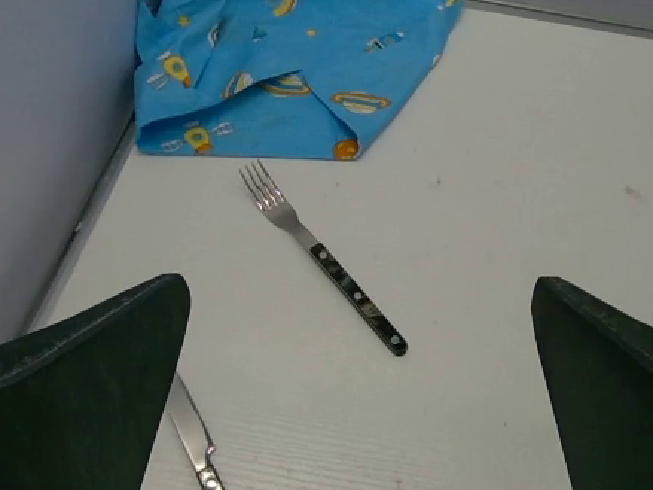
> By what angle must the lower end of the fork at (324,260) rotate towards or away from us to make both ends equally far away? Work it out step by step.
Ends: lower (405,352); upper (242,168)
Axis, upper to lower (right, down, forward): (0.60, 0.66, -0.45)
Result: Turn it 27 degrees away from us
